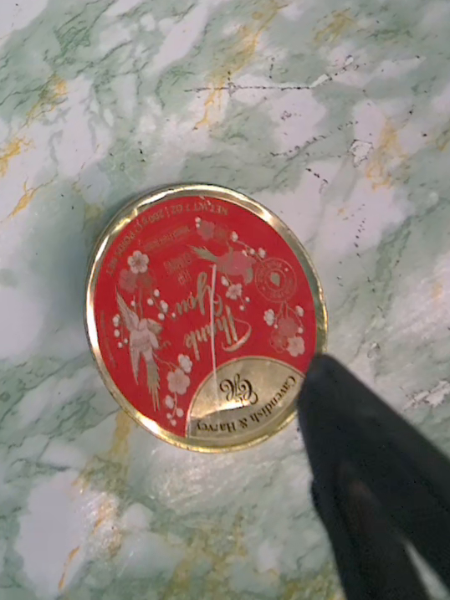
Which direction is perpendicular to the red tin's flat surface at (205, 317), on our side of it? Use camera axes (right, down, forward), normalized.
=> x=0.24, y=0.18, z=-0.95
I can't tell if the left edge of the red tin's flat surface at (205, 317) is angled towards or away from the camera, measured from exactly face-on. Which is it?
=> Towards.
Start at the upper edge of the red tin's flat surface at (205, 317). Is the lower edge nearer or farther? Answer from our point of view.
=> Farther.
